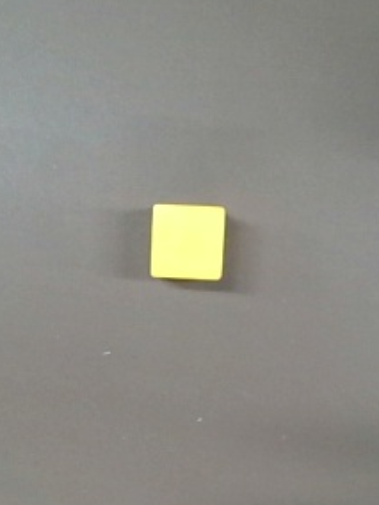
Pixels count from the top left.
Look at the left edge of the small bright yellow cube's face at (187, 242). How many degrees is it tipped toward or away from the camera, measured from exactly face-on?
Toward by 3°.
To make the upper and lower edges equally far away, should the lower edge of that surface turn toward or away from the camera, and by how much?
Turn it away from the camera by 1°.
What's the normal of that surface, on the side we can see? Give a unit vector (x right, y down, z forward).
[0.05, 0.00, -1.00]
